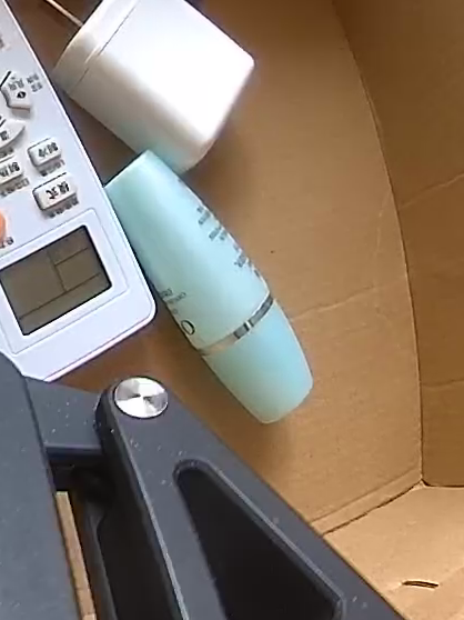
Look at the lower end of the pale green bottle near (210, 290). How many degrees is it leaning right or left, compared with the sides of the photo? right by 34°
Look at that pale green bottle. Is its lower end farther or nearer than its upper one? farther
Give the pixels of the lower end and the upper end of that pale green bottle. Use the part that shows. (288, 415) and (124, 168)
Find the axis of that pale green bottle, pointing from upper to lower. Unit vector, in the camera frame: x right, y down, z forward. (0.57, 0.79, 0.23)
